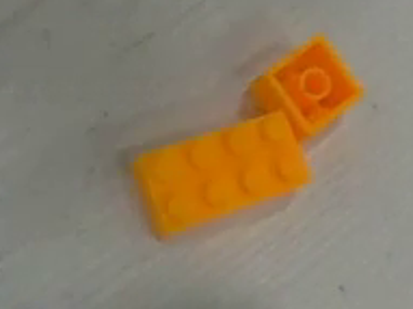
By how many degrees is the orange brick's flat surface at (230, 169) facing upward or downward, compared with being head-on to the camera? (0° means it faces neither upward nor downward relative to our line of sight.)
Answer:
Upward by 10°.
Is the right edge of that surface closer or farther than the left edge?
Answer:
Farther.
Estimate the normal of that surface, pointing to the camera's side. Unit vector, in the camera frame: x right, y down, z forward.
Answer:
[0.22, -0.19, -0.96]
